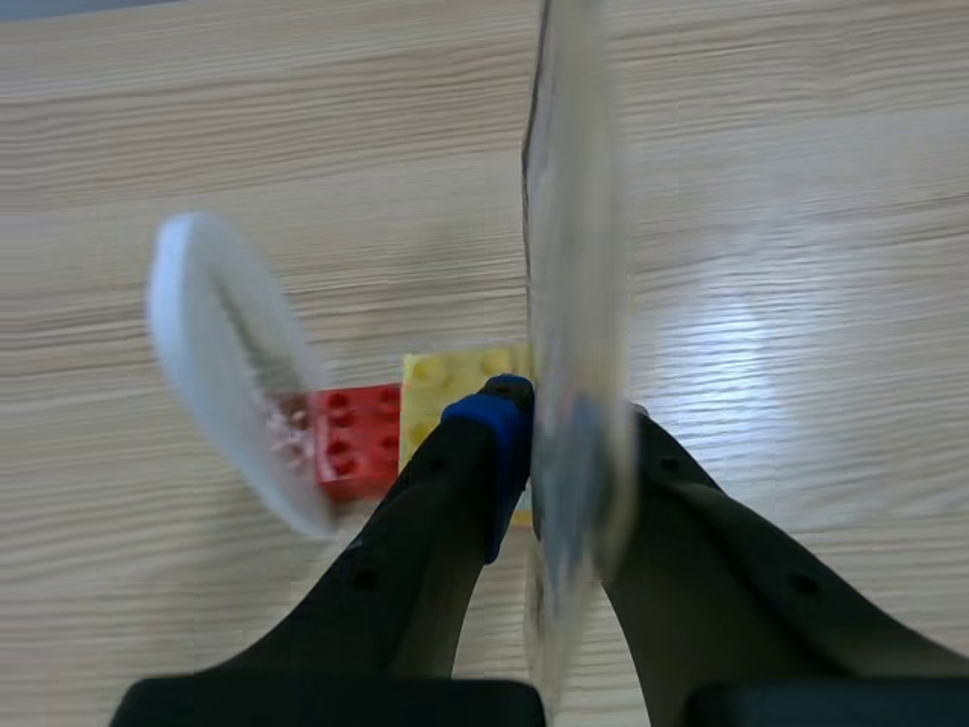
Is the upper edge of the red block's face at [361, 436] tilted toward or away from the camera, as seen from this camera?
away
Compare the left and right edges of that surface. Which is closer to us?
right
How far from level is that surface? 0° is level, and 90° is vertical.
6 degrees
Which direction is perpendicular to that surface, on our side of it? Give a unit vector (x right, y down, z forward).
[-0.17, -0.34, -0.92]
